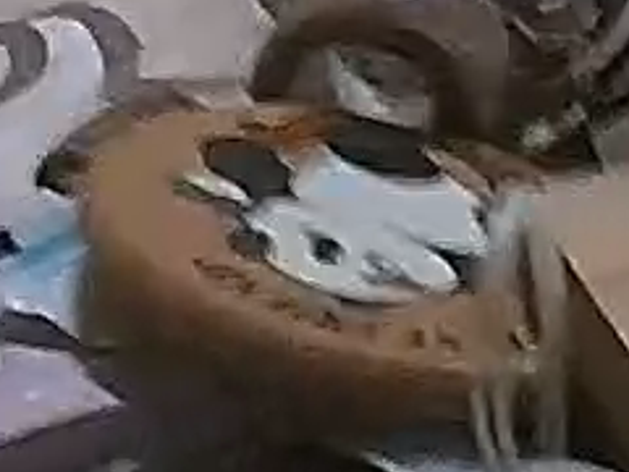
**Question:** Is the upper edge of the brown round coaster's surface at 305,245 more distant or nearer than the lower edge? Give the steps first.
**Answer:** Normal (right, down, forward): x=0.23, y=-0.89, z=-0.40
Result: more distant

